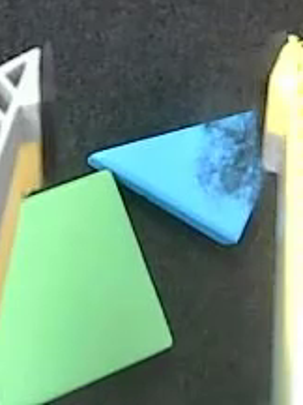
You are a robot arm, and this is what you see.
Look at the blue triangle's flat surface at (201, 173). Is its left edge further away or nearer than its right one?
Nearer.
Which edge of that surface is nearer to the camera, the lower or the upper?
The lower edge.
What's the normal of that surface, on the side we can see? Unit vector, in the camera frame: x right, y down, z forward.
(0.20, -0.12, -0.97)
